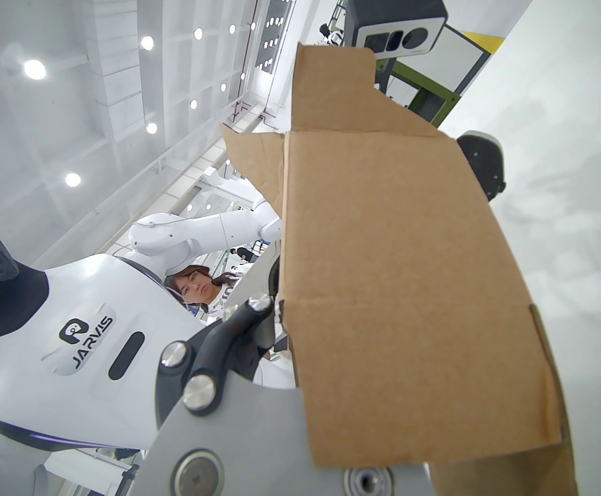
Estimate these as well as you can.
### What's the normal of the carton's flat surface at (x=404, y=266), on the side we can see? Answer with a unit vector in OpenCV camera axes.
x=0.02, y=-0.46, z=-0.89

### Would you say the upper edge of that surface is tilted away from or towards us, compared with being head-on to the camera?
Away from us

